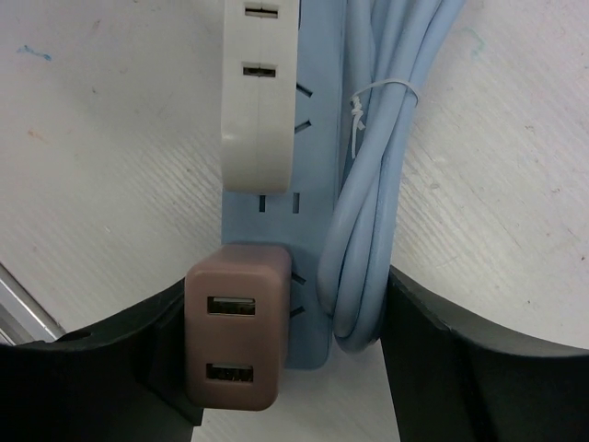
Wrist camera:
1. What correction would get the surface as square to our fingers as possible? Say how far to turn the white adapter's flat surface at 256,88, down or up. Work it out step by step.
Normal (right, down, forward): (0.06, 0.11, -0.99)
Fingers: (0.01, -0.76, 0.65)
Result: Turn it down by 43°
